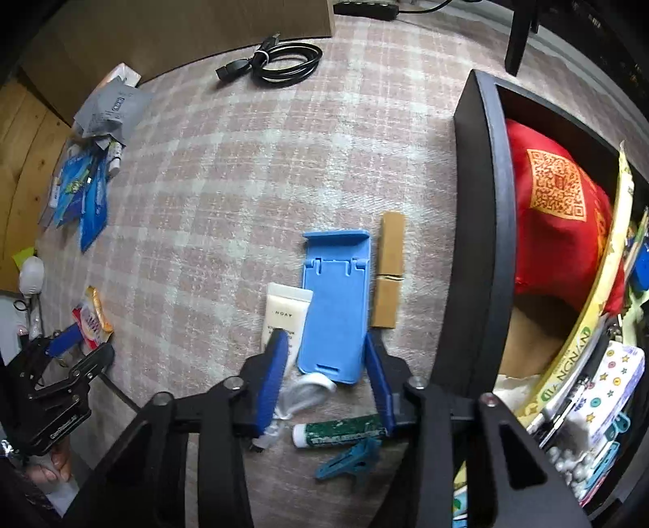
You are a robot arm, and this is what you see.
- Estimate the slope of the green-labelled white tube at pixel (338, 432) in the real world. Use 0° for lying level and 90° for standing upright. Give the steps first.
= Ends: right (383, 421); left (292, 439)
Axis, left to right (right, down, forward): (0.95, -0.29, -0.07)
Up: (-0.15, -0.11, -0.98)
Result: 3 degrees
